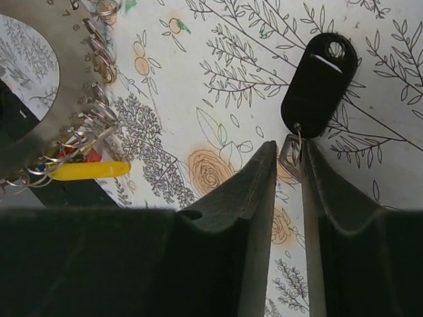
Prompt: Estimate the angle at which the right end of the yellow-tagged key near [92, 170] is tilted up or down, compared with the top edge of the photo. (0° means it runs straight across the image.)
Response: up by 4 degrees

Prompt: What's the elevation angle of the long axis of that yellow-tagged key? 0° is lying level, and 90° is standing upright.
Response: 54 degrees

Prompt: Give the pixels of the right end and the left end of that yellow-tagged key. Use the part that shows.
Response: [130, 168] and [50, 173]

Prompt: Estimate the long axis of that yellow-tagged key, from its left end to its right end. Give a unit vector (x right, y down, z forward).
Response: [0.98, -0.05, 0.21]

